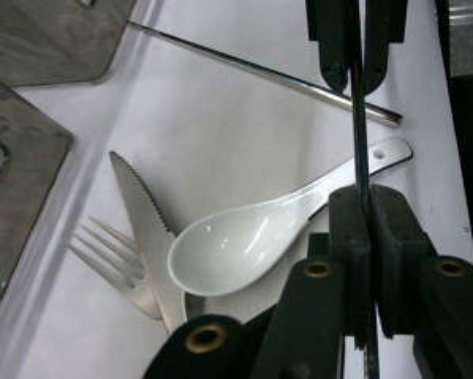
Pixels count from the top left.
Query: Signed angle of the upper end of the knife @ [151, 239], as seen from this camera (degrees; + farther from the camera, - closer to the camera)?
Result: 28
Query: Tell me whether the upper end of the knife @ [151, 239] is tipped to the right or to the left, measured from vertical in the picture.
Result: To the left
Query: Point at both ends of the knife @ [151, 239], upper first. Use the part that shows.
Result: [120, 149] and [181, 328]
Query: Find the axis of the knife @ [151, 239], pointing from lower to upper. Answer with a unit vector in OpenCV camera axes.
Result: (-0.37, -0.79, 0.49)
